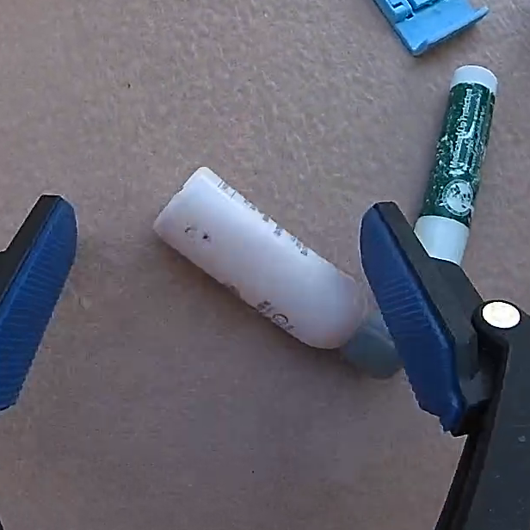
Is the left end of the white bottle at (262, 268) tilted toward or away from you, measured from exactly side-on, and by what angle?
Toward by 10°.
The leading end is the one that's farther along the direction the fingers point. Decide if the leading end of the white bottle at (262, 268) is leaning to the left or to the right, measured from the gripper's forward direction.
Left.
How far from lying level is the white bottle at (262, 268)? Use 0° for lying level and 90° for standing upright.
2°.
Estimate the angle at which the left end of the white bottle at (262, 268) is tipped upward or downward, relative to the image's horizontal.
Up by 38°.
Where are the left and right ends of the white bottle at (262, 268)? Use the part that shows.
(173, 196) and (354, 336)
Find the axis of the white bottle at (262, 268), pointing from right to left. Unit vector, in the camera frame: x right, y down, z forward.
x=-0.77, y=-0.61, z=-0.17
